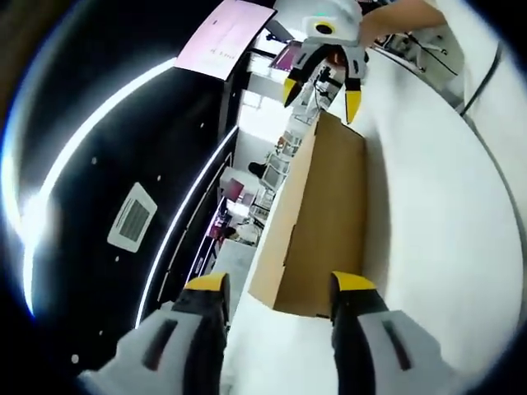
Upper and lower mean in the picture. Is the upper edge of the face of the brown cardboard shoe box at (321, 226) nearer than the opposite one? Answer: No.
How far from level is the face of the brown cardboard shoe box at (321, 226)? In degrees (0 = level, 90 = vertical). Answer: 87 deg.
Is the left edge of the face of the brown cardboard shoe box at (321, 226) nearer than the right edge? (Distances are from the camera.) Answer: Yes.
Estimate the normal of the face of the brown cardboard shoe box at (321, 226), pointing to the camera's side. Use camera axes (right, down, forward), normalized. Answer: (0.27, -0.40, -0.88)
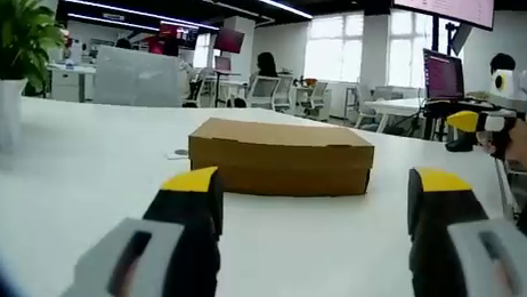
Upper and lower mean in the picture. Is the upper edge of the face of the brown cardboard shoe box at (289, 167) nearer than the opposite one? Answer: Yes.
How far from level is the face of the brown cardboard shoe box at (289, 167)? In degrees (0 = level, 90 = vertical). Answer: 86 deg.
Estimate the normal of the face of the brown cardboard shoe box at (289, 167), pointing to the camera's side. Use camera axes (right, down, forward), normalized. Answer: (-0.03, 0.36, -0.93)
